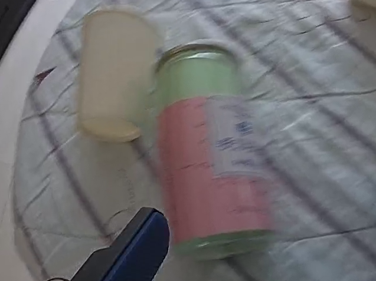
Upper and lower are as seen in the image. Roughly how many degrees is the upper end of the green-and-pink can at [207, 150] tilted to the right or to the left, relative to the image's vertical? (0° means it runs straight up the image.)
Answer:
left by 8°
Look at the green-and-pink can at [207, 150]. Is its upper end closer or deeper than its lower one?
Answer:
deeper
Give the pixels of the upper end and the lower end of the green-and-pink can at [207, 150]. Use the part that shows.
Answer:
[195, 43] and [226, 256]
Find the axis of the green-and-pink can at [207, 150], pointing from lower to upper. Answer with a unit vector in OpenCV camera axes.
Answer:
(-0.10, -0.88, 0.47)
